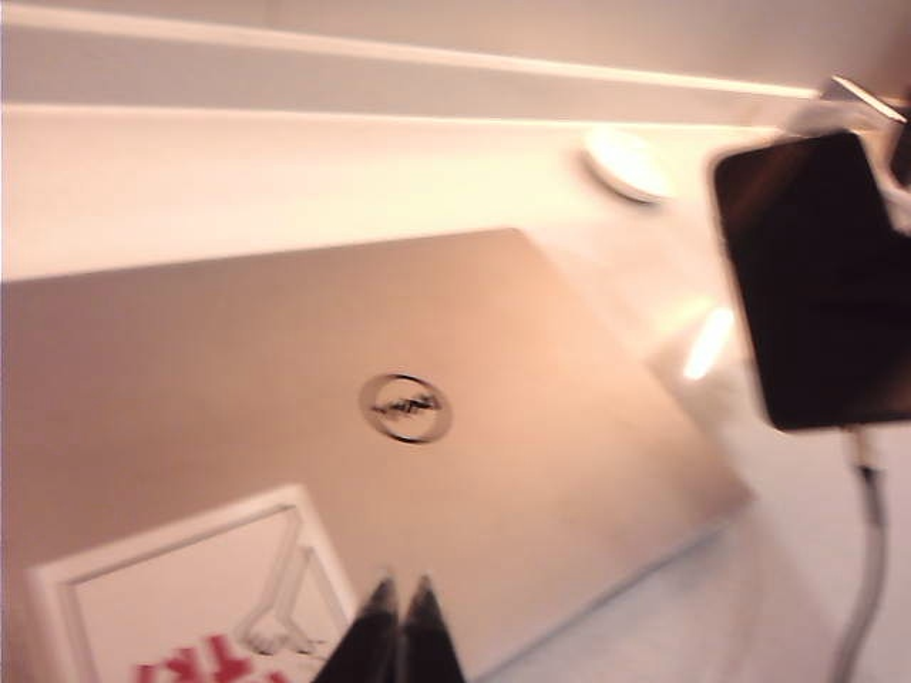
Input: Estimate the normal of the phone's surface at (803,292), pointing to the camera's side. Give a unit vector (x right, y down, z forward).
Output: (-0.50, -0.13, -0.86)
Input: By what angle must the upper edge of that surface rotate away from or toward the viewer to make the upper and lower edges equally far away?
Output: Turn it 11 deg toward the viewer
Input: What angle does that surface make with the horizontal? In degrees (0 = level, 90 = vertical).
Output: 61 deg
